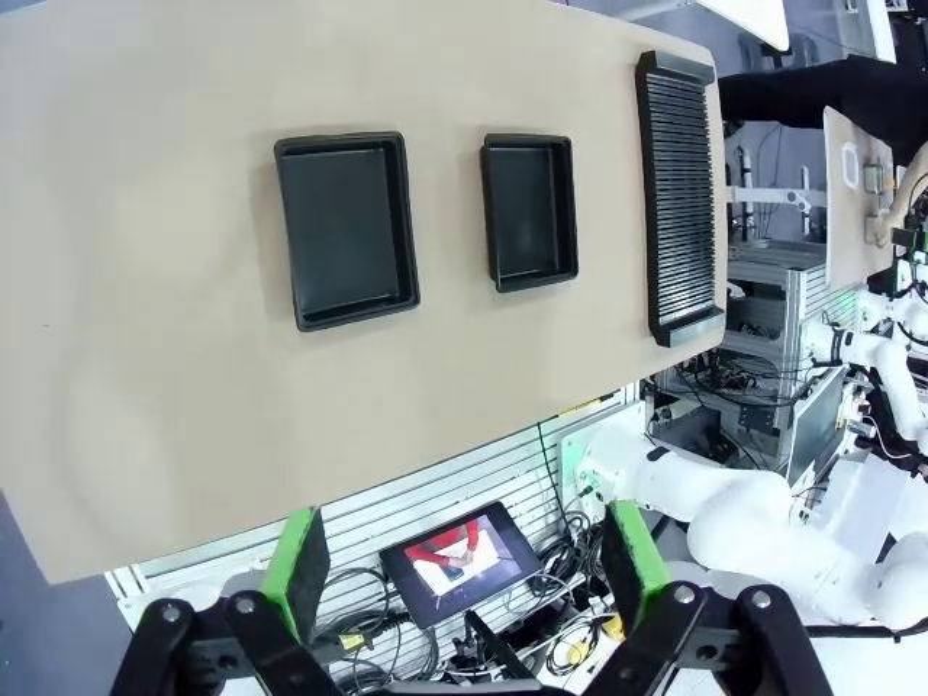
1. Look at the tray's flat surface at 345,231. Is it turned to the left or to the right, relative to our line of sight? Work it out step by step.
Normal (right, down, forward): (0.54, 0.21, -0.82)
Result: Right
